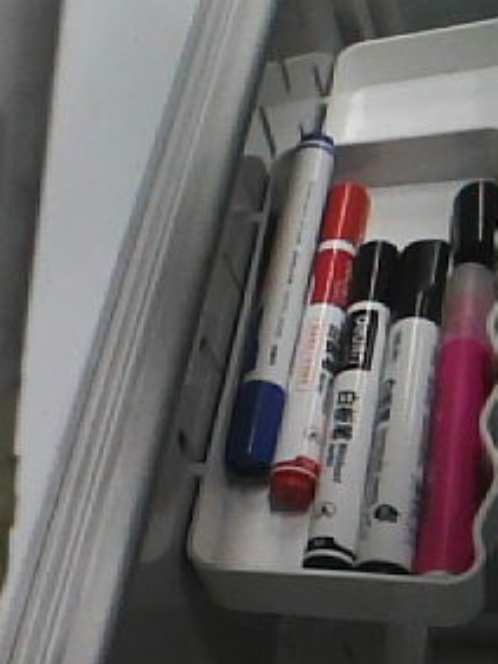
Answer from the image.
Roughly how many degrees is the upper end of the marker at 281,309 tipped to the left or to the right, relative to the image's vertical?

Right by 12 degrees.

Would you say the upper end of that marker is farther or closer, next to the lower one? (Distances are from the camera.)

Farther.

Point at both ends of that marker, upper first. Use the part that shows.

318,132 and 246,475

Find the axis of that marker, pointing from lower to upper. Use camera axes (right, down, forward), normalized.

(0.15, -0.76, 0.64)

